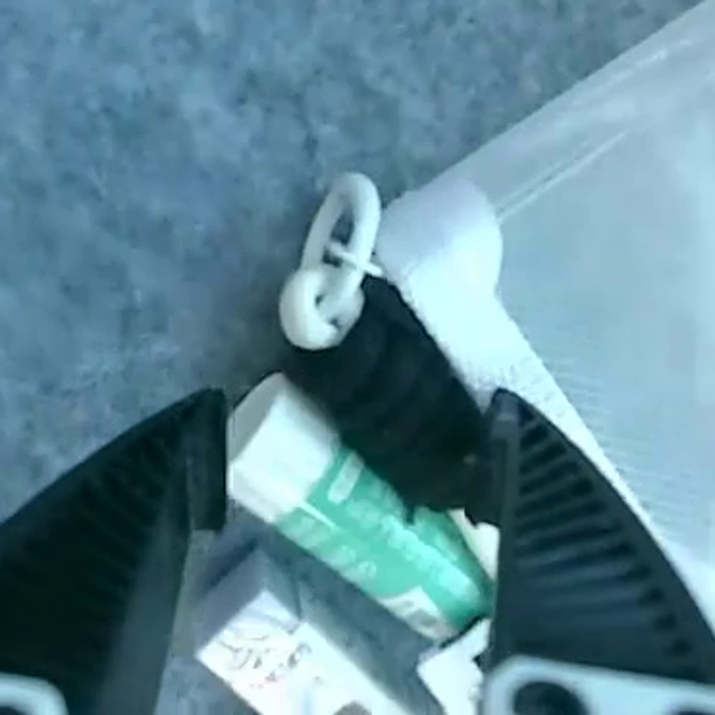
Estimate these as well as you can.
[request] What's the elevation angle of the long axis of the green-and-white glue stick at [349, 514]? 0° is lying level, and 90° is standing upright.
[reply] 6°.
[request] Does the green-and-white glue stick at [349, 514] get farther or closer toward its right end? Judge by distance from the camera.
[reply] Farther.
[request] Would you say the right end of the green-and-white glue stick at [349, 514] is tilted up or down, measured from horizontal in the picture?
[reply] Down.
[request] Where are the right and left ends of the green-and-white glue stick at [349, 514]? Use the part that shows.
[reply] [479, 623] and [230, 415]
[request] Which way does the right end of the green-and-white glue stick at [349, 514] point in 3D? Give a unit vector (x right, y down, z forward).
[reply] x=0.68, y=0.61, z=0.41
